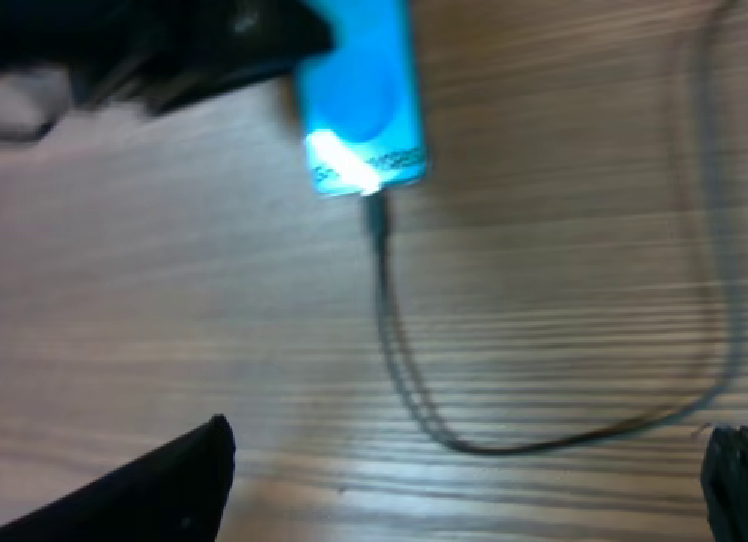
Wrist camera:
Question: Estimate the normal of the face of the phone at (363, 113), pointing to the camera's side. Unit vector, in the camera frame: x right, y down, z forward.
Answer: (-0.46, 0.17, -0.87)

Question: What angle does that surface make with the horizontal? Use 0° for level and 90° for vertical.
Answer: 1°

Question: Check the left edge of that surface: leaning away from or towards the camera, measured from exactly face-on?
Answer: Away

